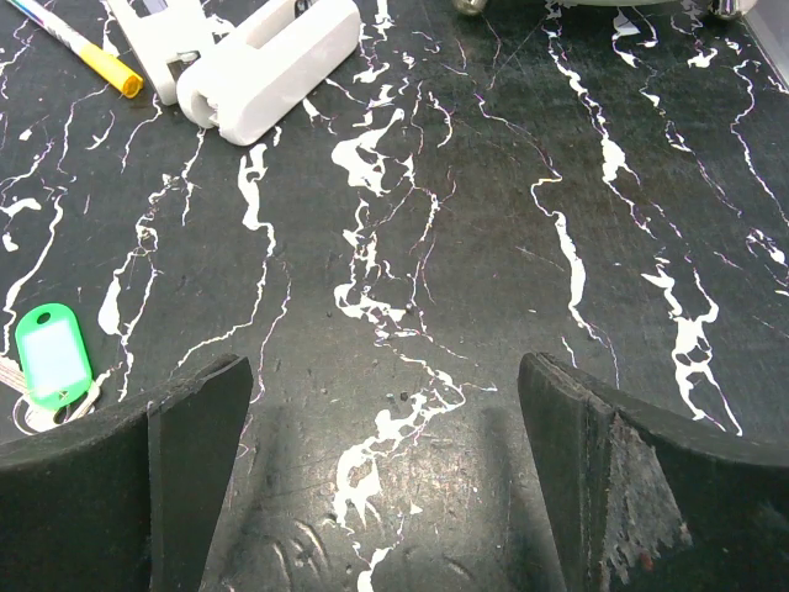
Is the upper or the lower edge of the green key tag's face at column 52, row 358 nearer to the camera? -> lower
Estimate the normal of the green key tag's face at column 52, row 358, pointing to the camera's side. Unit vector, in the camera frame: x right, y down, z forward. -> x=0.00, y=-0.50, z=-0.86
